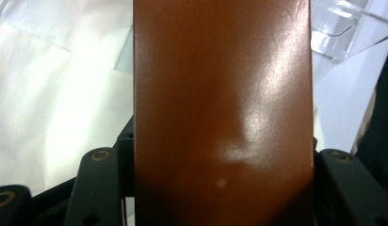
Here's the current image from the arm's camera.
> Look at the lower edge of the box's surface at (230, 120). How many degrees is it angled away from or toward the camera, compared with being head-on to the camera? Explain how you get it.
Normal (right, down, forward): (0.00, 0.01, -1.00)
Result: 3 degrees away
